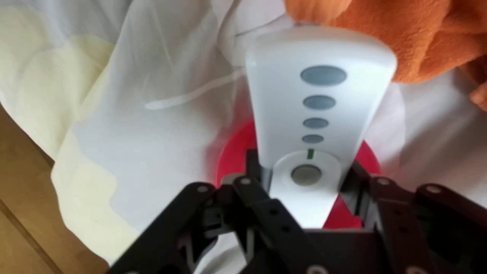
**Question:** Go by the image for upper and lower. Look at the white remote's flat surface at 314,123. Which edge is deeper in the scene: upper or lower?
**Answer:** Lower

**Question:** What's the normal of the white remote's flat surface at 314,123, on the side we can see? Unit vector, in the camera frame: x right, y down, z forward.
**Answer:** [-0.08, 0.67, -0.74]

